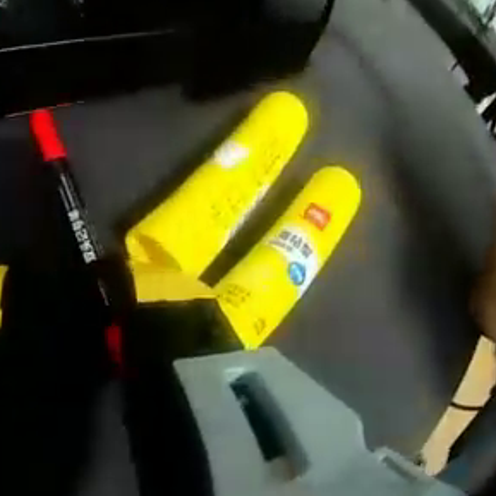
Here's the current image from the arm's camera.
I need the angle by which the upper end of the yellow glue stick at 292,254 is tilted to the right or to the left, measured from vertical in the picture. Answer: To the right by 39°
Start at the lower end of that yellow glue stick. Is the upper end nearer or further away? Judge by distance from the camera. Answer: Further away
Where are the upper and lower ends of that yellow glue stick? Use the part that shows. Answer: 349,172 and 224,328
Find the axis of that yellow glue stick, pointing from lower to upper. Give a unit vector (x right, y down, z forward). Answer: [0.58, -0.58, 0.57]
